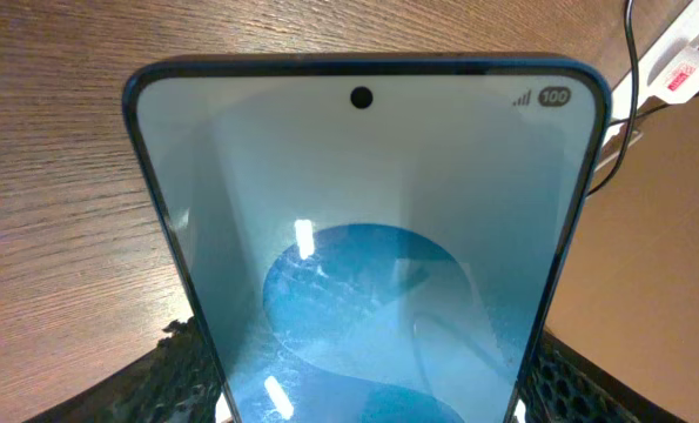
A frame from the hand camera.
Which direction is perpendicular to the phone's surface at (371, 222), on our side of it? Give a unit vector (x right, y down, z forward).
(-0.09, 0.50, -0.86)

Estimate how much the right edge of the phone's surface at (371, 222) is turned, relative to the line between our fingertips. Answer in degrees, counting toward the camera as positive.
2

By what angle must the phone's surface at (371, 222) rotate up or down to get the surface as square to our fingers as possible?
turn it 4° up

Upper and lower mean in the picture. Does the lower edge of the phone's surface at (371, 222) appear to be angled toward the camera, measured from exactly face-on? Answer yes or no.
no

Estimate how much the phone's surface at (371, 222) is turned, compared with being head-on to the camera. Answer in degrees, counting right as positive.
-3

